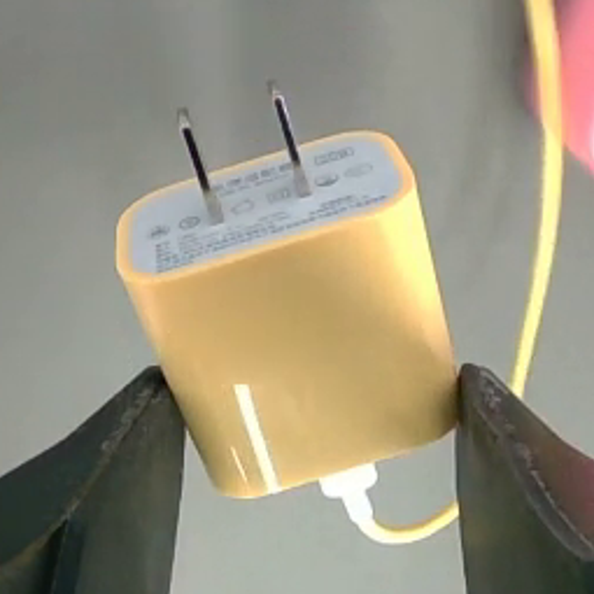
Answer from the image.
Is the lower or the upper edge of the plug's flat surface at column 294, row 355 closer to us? Upper
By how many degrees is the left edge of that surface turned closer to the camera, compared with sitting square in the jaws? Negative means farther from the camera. 9
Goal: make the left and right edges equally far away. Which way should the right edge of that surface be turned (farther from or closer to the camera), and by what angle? Turn it closer to the camera by 9 degrees
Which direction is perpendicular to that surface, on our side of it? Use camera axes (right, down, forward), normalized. (0.12, 0.53, -0.84)
